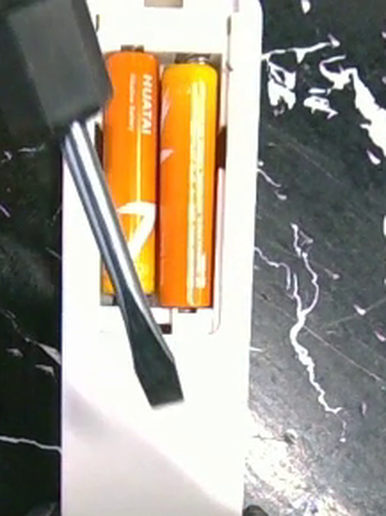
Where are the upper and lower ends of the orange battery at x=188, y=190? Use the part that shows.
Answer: x=194, y=61 and x=183, y=307
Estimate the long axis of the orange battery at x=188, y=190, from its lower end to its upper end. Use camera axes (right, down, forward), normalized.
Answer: [0.04, -0.99, 0.10]
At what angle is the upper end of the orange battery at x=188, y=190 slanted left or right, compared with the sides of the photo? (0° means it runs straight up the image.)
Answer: 3° right
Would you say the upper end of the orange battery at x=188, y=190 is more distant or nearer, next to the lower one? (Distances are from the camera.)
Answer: more distant
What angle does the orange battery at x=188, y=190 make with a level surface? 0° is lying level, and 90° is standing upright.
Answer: 2°
